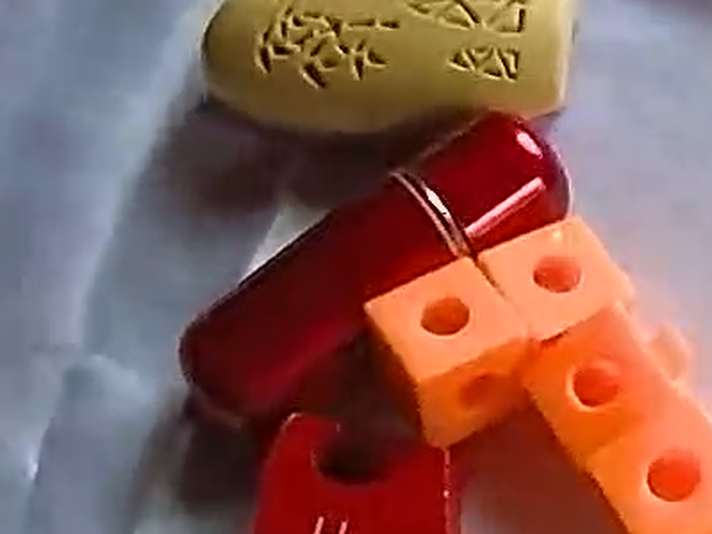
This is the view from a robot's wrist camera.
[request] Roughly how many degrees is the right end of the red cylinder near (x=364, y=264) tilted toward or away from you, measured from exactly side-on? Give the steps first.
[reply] Ends: right (x=541, y=133); left (x=195, y=406)
Axis, left to right (right, down, forward): (0.79, -0.61, 0.06)
Result: 4° away
